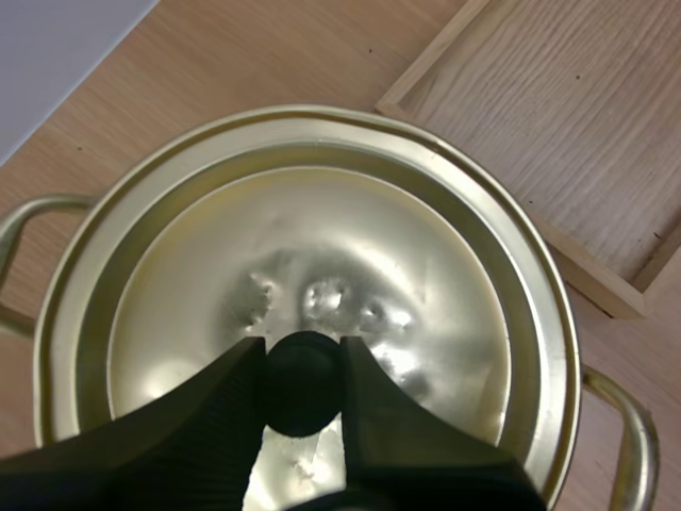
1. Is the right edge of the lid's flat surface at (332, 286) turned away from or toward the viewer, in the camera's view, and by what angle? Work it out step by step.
Normal (right, down, forward): (-0.02, -0.03, -1.00)
Result: Toward the viewer by 2 degrees.
